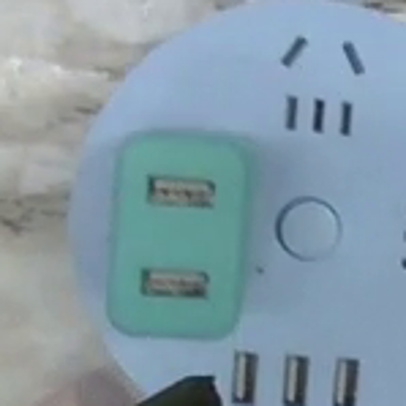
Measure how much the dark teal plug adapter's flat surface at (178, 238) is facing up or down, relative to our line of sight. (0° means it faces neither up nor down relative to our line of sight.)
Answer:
down by 5 degrees
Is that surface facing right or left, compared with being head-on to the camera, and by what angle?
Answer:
left by 2 degrees
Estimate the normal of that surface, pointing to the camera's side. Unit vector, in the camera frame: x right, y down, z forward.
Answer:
(-0.02, 0.06, -1.00)
